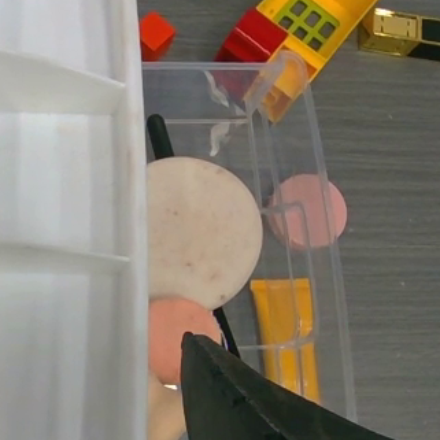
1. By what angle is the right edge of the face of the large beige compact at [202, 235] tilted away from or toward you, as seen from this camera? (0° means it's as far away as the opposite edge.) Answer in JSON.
{"direction": "away", "degrees": 6}
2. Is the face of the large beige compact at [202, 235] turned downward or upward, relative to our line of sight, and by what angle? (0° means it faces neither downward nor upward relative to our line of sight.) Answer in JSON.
{"direction": "up", "degrees": 13}
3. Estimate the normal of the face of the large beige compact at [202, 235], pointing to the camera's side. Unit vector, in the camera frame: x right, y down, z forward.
[0.12, -0.24, -0.96]
